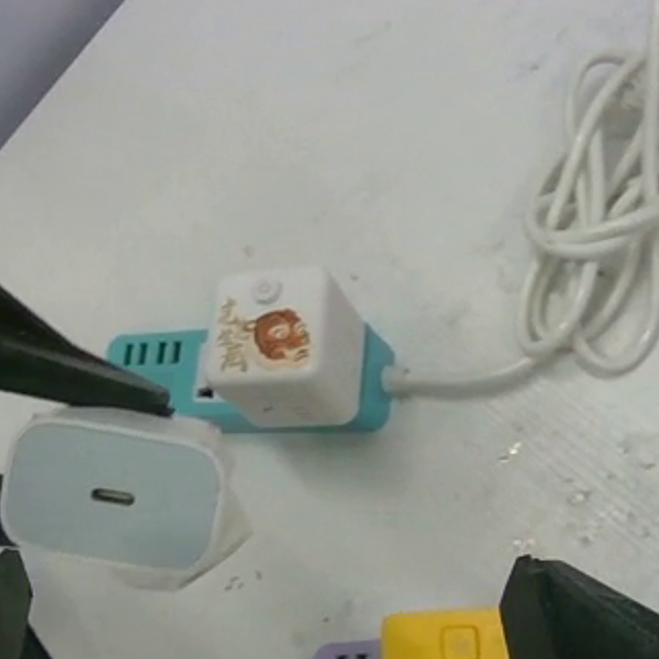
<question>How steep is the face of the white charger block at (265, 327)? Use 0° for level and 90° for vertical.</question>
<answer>4 degrees.</answer>
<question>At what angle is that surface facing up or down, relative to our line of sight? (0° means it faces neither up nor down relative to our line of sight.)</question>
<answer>27 degrees up.</answer>
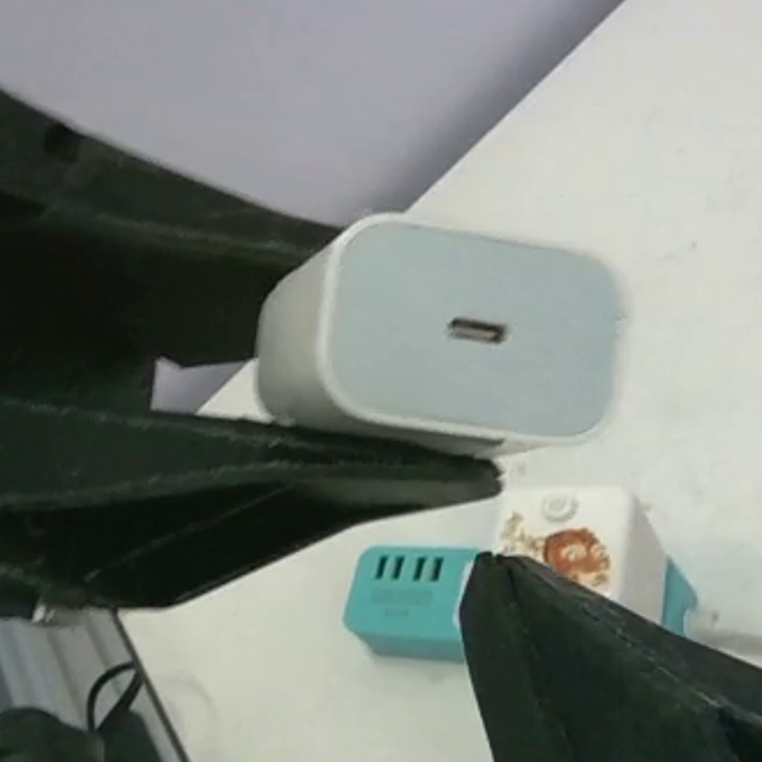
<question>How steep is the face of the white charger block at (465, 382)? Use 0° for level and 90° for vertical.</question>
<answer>57 degrees.</answer>
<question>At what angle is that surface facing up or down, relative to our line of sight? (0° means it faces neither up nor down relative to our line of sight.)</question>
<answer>3 degrees up.</answer>
